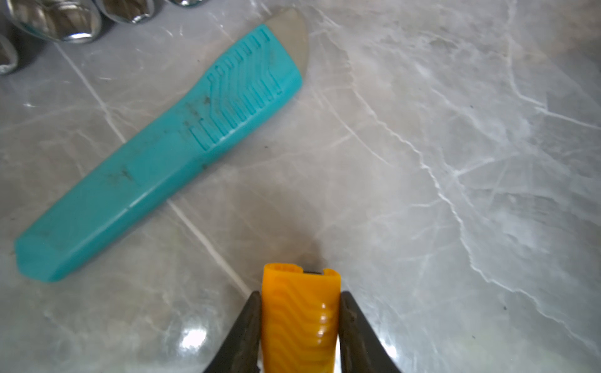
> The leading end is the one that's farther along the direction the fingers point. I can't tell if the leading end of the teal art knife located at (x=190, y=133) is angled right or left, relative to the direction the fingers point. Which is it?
right
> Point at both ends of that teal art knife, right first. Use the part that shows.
(x=309, y=30) and (x=27, y=276)
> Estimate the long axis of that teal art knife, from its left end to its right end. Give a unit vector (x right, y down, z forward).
x=0.74, y=-0.66, z=0.09
